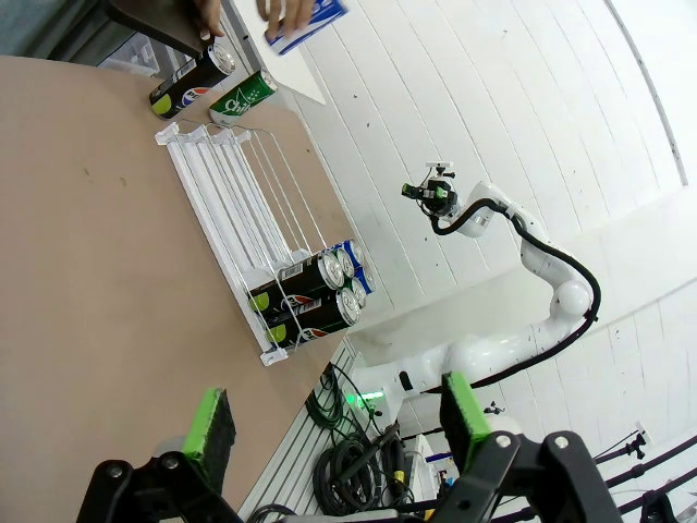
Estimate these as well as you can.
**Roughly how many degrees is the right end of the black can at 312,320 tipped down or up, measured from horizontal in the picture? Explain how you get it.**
Ends: right 358,303; left 267,337
Result: Up by 20°.

